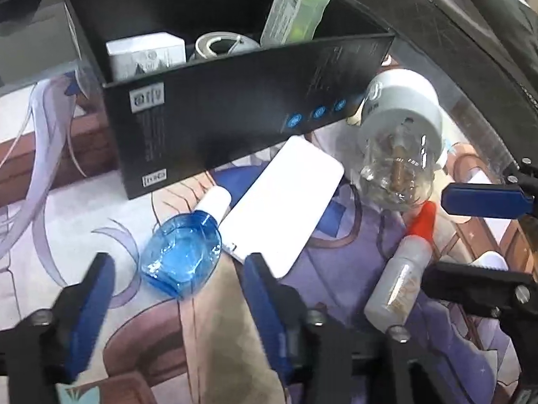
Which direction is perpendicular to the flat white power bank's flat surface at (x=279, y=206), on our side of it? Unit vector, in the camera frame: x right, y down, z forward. (0.28, -0.47, -0.83)
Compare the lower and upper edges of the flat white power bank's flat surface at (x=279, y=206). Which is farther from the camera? the upper edge
